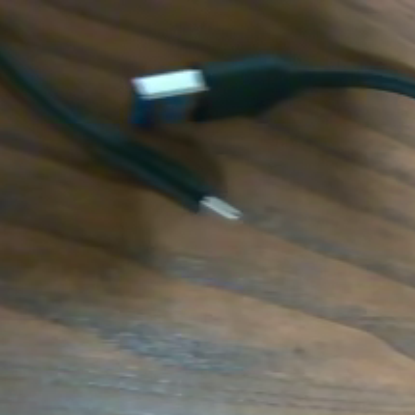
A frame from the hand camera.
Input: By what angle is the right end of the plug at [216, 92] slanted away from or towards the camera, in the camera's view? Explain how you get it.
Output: Ends: right [299, 78]; left [130, 106]
Axis, left to right (right, down, forward): x=0.92, y=-0.26, z=0.30
Result: away from the camera by 21 degrees
